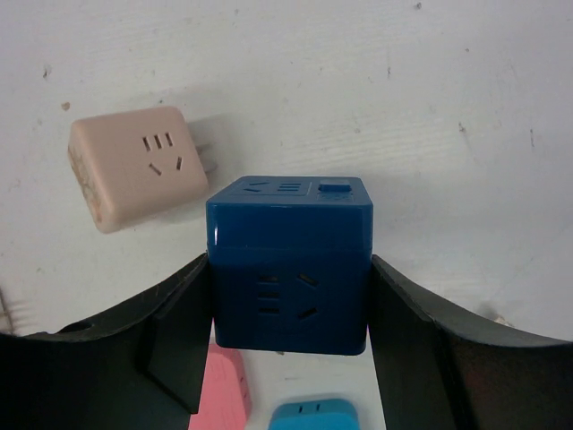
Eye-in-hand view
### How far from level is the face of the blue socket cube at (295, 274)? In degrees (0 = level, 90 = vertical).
8 degrees

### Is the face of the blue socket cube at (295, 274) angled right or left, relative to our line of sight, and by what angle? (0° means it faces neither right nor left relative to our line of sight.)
6 degrees left

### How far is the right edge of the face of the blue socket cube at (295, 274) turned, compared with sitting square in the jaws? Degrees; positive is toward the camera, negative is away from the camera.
6

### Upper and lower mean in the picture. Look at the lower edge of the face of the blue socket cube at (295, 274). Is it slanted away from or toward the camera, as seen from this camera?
away

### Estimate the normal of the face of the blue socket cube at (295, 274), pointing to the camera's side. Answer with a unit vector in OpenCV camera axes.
x=-0.12, y=0.24, z=-0.96

